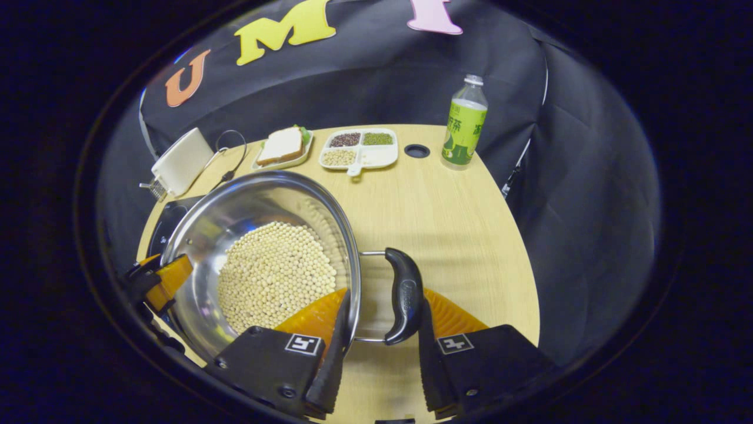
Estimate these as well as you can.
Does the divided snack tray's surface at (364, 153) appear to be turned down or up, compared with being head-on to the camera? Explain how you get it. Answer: Normal (right, down, forward): (-0.05, -0.58, -0.82)
Result: up
